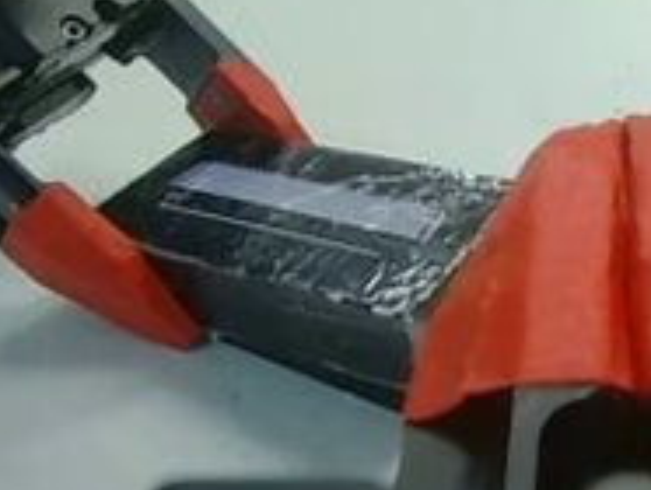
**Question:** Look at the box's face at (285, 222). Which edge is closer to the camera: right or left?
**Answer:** the right edge

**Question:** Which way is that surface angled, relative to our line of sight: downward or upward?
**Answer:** upward

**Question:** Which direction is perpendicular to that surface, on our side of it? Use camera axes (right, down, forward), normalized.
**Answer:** (-0.37, -0.69, -0.62)

